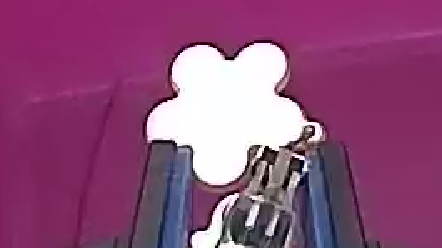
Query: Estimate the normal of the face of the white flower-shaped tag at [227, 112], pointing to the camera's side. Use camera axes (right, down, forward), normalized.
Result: [-0.11, -0.52, -0.85]
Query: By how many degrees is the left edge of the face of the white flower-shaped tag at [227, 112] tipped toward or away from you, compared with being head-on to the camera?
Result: 7° away
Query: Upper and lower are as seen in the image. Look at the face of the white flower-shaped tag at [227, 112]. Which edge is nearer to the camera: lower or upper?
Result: lower
